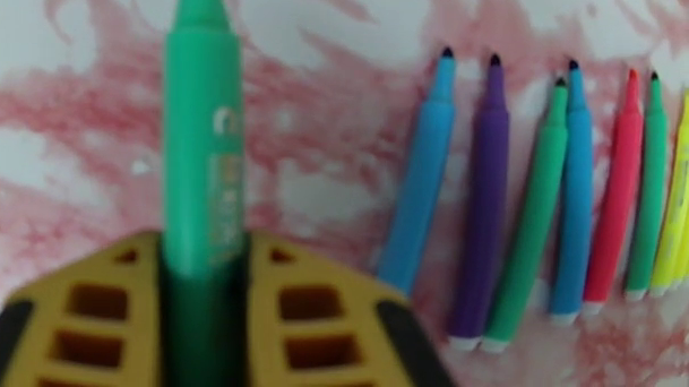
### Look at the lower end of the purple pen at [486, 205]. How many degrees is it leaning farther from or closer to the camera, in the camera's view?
closer to the camera by 2 degrees

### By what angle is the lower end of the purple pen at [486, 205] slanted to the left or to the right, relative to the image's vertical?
to the left by 6 degrees

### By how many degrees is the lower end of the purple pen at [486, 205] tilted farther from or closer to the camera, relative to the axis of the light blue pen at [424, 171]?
farther from the camera by 5 degrees

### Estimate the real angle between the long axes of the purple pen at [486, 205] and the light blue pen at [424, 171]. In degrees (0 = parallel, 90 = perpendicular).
9 degrees

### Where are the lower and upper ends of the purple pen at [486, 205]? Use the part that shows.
[460, 350] and [492, 55]

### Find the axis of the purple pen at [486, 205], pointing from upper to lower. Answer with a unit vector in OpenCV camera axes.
[-0.11, 0.99, -0.05]

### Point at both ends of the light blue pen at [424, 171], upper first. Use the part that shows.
[447, 47] and [390, 291]

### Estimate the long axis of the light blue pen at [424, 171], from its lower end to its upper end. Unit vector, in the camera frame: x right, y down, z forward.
[0.25, -0.96, 0.09]

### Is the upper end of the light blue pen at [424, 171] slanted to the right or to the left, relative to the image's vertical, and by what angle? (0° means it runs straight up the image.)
to the right by 13 degrees

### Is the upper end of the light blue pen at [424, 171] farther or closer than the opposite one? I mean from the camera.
farther

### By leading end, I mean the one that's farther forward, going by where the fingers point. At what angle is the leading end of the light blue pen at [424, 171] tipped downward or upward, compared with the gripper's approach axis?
upward by 41 degrees

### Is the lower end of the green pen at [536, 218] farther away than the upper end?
no

